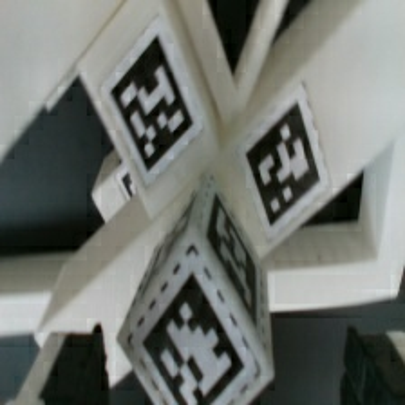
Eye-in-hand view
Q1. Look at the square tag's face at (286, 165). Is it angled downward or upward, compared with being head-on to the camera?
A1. downward

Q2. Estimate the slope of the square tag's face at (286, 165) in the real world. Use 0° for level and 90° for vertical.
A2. 1°

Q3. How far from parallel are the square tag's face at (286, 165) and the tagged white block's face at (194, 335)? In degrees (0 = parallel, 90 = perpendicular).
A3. 13°

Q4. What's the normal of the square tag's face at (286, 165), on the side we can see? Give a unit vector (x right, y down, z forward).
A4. (0.01, 0.47, -0.88)

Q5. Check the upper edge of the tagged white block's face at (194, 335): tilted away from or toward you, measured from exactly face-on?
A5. toward me

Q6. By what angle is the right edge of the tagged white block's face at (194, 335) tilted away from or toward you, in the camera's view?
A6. toward me by 12°

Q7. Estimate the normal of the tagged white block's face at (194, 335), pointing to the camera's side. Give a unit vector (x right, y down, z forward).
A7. (-0.16, 0.33, -0.93)

